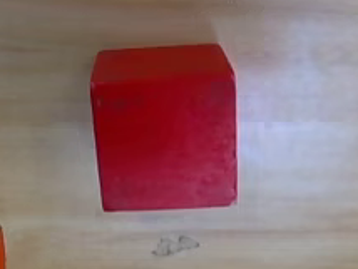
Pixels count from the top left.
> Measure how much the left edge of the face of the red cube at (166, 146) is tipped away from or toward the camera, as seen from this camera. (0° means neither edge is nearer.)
Toward the camera by 2 deg.
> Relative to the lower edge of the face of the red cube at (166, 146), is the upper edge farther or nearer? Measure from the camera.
Nearer.
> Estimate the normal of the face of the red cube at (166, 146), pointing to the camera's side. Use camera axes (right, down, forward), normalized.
[0.05, 0.33, -0.94]
